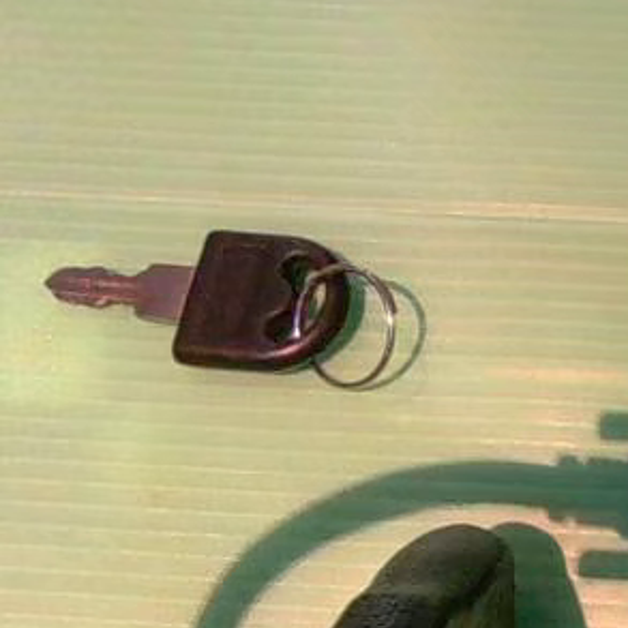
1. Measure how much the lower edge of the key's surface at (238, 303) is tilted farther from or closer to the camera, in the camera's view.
closer to the camera by 27°
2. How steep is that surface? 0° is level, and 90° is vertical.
4°
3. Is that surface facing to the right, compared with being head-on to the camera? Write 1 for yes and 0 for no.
0
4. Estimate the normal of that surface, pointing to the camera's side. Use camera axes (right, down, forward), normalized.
(-0.33, -0.42, -0.85)
